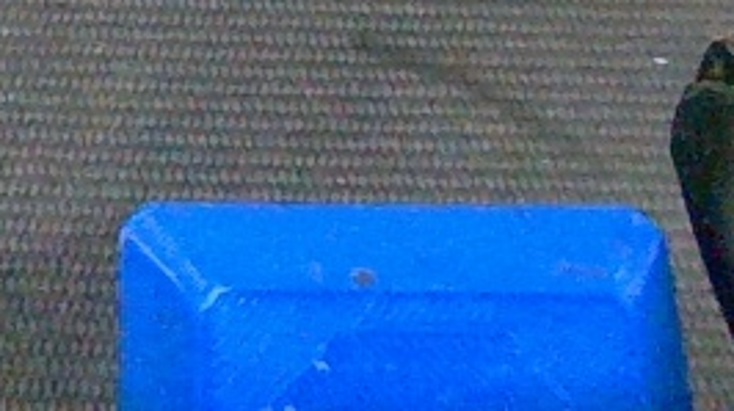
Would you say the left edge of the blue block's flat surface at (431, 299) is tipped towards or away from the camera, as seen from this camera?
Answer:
Towards the camera.
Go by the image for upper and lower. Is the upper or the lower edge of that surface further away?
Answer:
The upper edge.
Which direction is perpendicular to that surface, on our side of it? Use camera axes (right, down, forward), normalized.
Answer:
x=0.16, y=-0.75, z=-0.64
